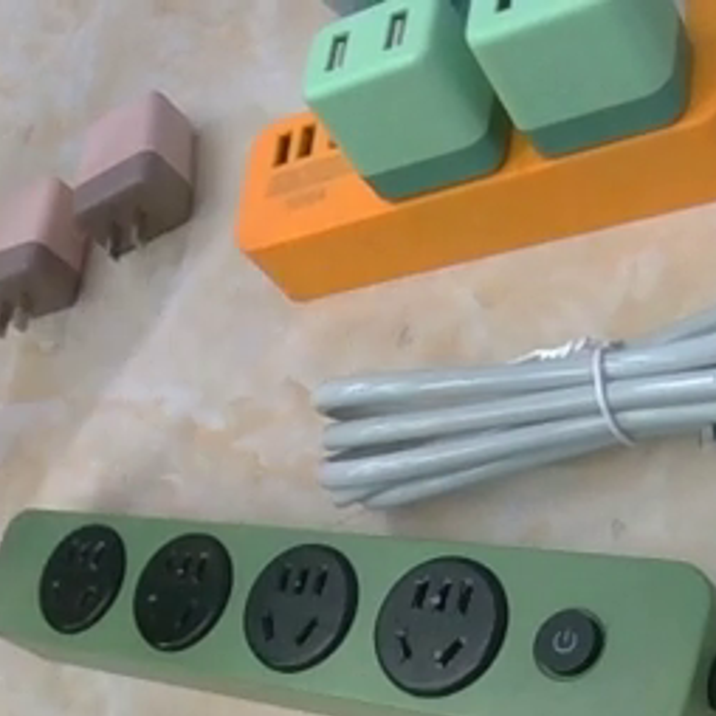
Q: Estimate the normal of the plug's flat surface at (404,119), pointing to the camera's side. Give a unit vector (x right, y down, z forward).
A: [-0.17, 0.84, -0.52]
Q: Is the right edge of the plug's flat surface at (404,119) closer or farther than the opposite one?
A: closer
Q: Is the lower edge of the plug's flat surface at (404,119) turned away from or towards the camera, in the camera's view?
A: away
